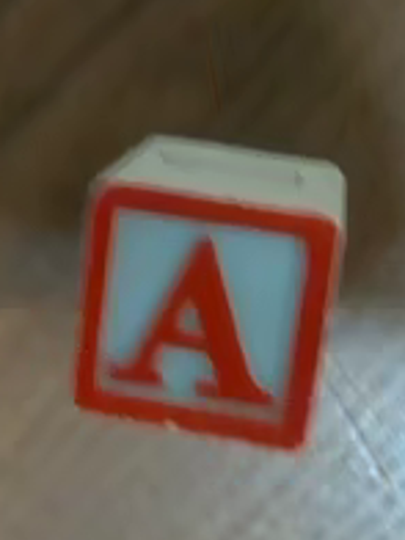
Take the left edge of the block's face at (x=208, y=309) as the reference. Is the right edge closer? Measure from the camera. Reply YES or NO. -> YES
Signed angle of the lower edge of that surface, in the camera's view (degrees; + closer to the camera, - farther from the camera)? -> -20
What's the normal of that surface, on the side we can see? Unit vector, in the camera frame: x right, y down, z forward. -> (-0.15, 0.30, -0.94)
